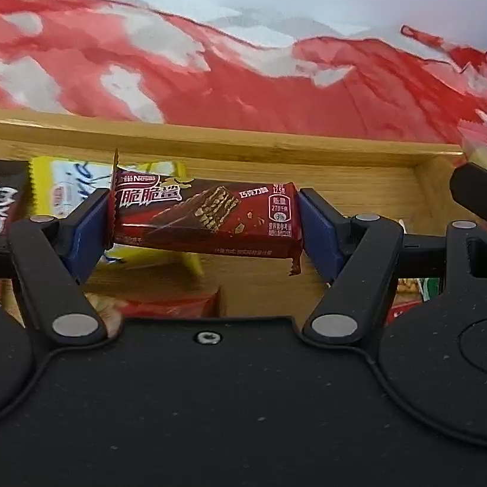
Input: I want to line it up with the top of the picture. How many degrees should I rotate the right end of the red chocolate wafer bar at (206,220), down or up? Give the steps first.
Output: Ends: right (305,225); left (107,209)
Result: Turn it up by 5°.
